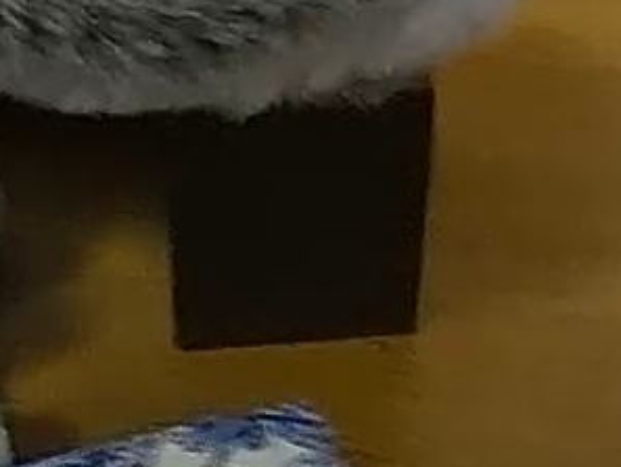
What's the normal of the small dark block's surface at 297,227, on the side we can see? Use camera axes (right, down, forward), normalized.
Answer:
(0.13, 0.66, -0.74)
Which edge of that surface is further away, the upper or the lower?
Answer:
Lower.
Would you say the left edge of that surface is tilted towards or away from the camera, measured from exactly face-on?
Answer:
Towards.
